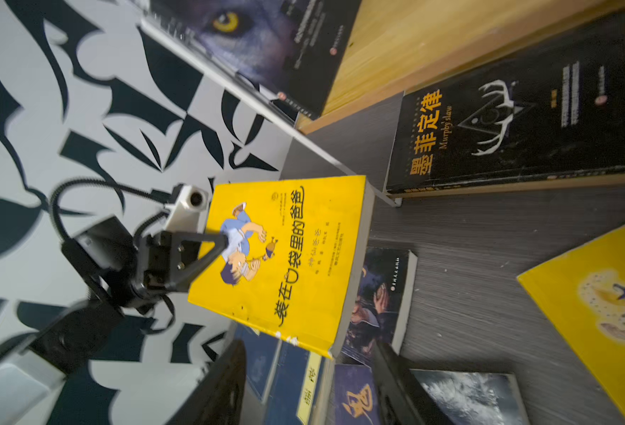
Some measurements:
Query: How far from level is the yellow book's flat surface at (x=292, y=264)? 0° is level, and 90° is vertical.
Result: 16 degrees.
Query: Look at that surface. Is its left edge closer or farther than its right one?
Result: Farther.
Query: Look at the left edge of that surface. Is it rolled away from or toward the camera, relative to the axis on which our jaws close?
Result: Away from the camera.
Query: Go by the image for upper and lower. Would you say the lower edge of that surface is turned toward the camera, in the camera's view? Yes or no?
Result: Yes.
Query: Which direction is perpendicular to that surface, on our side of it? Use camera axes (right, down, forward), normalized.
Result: (-0.52, -0.40, -0.76)
